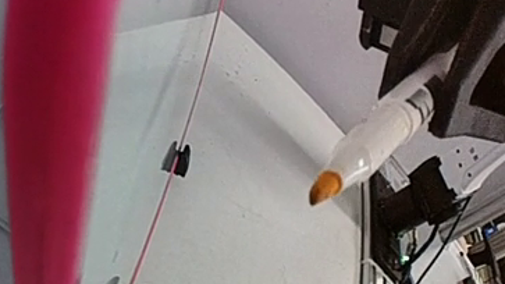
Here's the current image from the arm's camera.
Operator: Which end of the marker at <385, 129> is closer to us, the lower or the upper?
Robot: The lower end.
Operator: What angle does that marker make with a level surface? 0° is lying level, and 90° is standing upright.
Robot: 19°.
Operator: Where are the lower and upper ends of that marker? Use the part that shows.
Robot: <314, 207> and <452, 46>
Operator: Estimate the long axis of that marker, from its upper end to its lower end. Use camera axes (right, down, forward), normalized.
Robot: (-0.60, 0.43, -0.68)
